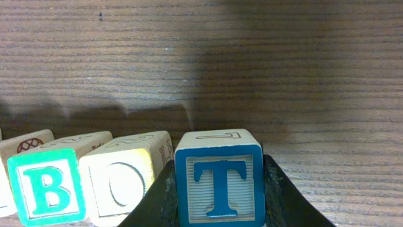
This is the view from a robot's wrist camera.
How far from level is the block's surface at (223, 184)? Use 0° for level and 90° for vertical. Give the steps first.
Normal (right, down, forward): x=0.00, y=0.01, z=-1.00
Up: x=-0.13, y=0.15, z=-0.98
Result: 11°
